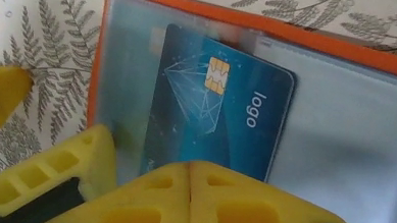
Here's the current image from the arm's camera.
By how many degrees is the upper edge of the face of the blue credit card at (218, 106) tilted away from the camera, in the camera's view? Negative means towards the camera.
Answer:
-12
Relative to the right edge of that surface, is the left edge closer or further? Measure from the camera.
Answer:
further
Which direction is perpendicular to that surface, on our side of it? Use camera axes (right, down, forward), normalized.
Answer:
(-0.59, 0.18, -0.79)
